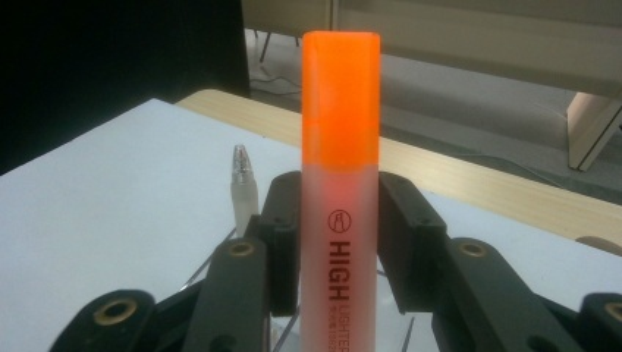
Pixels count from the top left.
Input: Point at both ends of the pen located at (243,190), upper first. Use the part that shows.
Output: (241,144) and (245,236)
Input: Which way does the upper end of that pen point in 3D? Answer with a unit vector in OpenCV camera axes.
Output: [0.00, -0.99, -0.16]
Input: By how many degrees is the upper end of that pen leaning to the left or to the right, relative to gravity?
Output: 10° right
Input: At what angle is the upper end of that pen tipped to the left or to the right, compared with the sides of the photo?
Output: 2° left
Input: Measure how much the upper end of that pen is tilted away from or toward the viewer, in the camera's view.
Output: 12° toward
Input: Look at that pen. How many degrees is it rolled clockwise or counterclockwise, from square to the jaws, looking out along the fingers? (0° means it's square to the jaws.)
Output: 1° CCW
